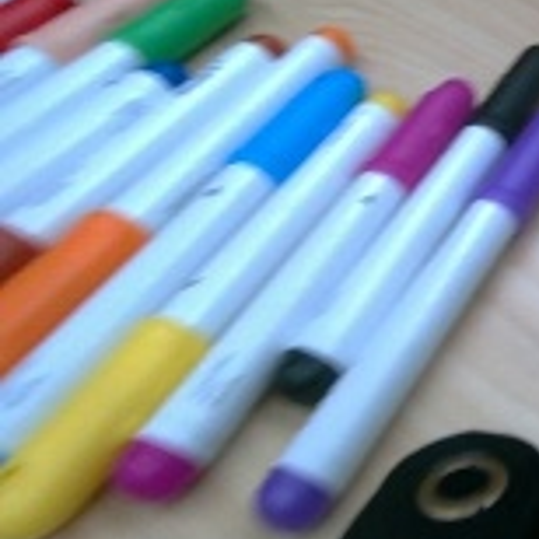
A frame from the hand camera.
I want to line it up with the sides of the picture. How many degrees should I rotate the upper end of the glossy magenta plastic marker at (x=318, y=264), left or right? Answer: Turn it left by 38°
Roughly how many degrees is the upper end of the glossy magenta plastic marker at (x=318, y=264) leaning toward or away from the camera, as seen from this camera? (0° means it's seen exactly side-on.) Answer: Away by 25°
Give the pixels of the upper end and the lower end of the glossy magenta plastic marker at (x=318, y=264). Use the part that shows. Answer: (x=463, y=81) and (x=133, y=496)
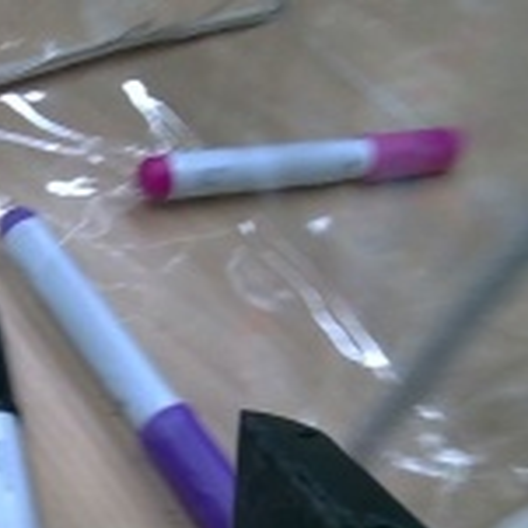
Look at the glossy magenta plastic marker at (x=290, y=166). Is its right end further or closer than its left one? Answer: Further
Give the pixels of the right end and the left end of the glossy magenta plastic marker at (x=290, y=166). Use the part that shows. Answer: (x=462, y=151) and (x=137, y=179)
